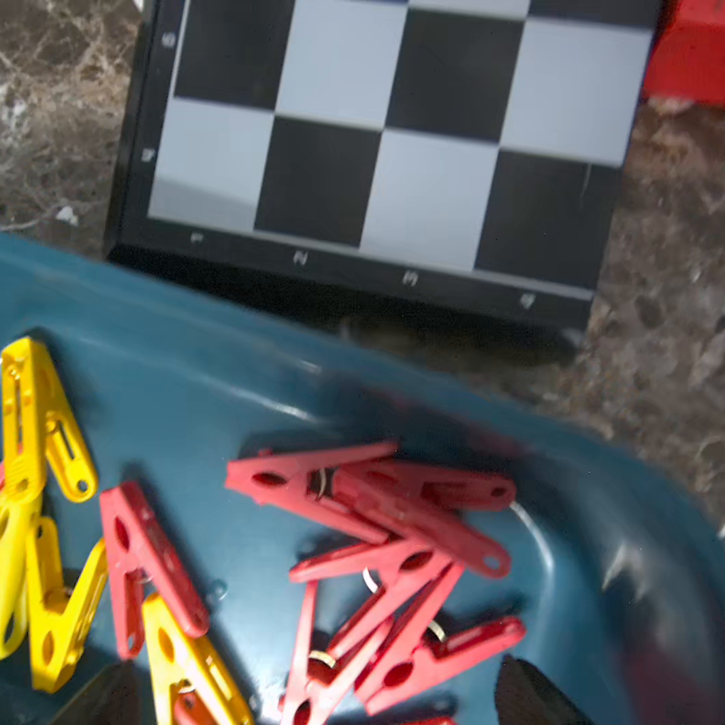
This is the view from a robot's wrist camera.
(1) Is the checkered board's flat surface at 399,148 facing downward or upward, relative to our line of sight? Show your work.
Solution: Normal (right, down, forward): x=-0.02, y=-0.09, z=-1.00
Result: up
